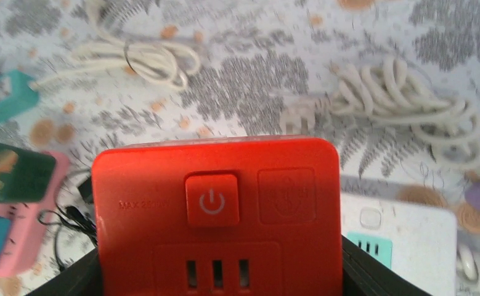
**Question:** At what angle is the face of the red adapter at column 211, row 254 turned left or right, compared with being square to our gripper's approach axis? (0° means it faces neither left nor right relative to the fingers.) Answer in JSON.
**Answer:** {"direction": "none", "degrees": 0}

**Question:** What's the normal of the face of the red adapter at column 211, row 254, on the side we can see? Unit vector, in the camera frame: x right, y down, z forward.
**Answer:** [0.03, 0.06, -1.00]

